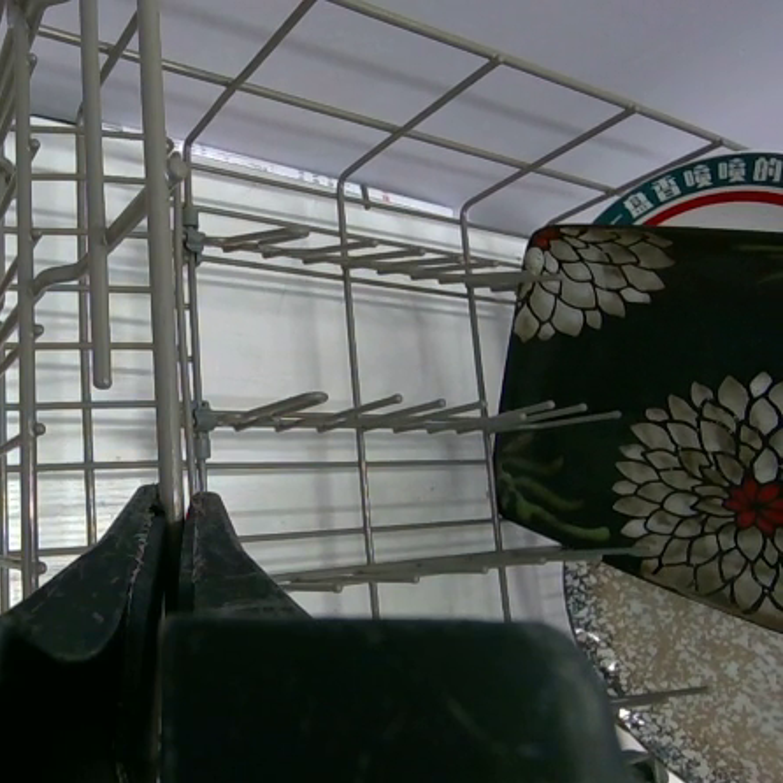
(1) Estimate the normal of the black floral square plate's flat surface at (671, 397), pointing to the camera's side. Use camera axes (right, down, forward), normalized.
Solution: x=-0.65, y=0.09, z=-0.75
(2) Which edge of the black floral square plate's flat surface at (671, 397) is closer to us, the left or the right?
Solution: right
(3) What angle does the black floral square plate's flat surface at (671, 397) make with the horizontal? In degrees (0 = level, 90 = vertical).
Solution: 85 degrees
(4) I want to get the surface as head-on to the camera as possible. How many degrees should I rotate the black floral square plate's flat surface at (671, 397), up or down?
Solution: turn it 6 degrees up
